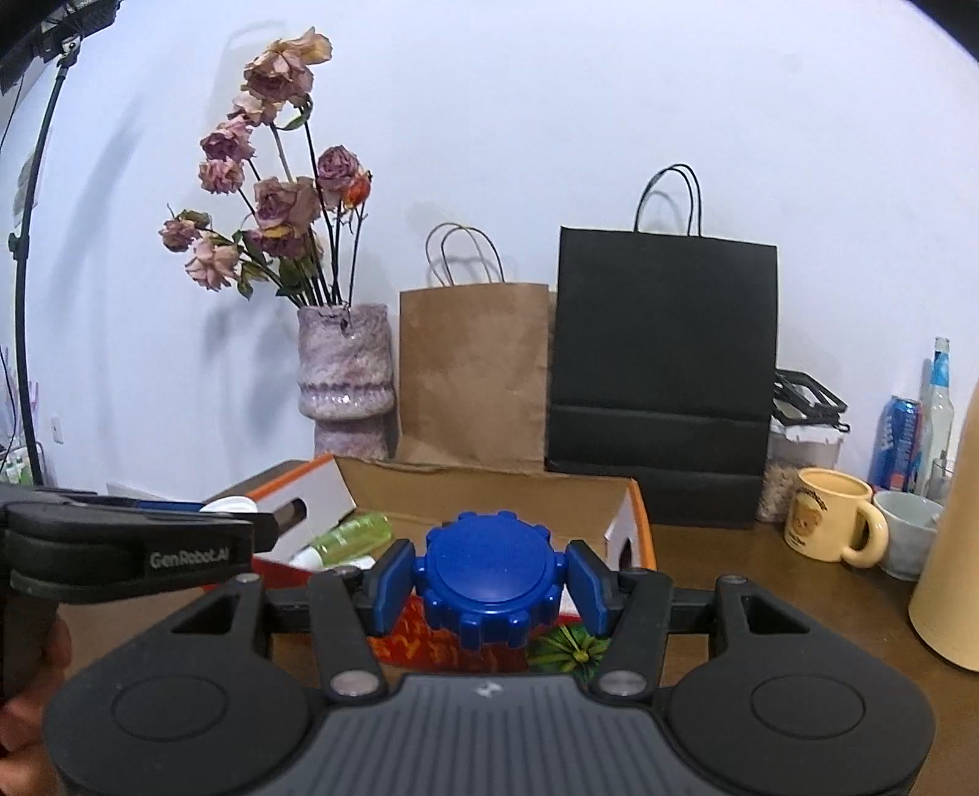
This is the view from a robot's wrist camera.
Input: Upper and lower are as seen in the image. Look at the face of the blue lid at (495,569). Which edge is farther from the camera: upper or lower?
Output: Upper.
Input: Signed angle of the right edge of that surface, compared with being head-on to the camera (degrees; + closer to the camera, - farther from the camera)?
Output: -5
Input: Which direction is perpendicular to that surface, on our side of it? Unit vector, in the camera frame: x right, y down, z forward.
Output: [0.06, -0.86, -0.51]
